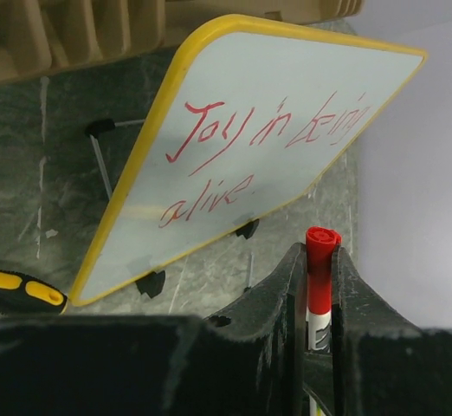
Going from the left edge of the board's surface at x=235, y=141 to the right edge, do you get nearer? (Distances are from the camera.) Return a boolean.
false
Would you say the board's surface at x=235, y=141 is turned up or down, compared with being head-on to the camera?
down
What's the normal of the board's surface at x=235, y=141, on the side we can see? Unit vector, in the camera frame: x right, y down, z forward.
[0.60, 0.75, -0.27]
